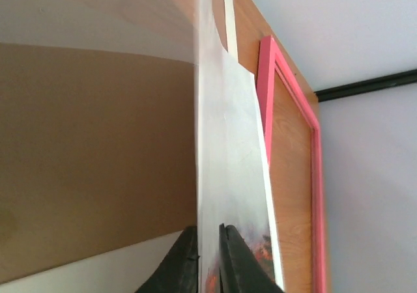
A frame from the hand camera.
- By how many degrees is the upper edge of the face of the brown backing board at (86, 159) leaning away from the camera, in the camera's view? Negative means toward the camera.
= 6
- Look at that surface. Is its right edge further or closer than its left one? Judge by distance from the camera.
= Further.
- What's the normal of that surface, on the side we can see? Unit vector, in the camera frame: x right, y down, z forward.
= [0.81, -0.13, -0.57]
